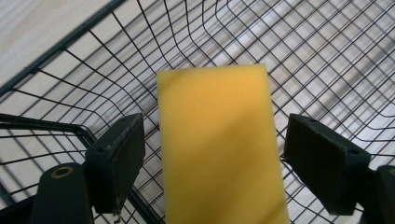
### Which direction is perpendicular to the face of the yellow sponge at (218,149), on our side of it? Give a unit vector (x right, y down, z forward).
(0.01, -0.17, -0.98)

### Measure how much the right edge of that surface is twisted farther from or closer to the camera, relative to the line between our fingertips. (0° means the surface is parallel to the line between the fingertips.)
1 deg farther from the camera.

